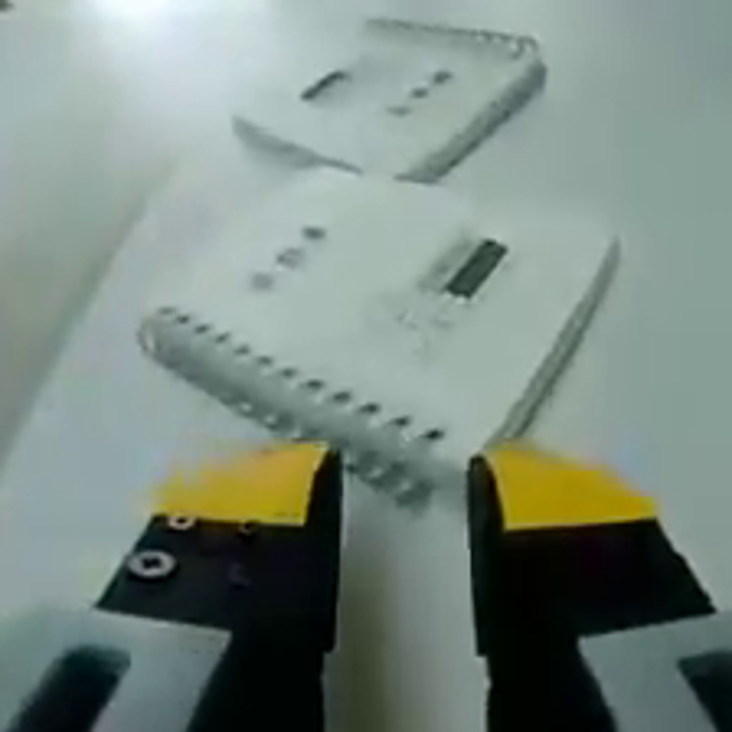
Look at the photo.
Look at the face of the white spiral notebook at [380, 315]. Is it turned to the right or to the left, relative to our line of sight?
Left
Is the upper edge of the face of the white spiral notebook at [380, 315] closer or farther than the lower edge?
Farther
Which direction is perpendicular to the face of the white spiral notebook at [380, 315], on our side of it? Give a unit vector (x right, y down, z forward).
[-0.29, -0.61, -0.74]
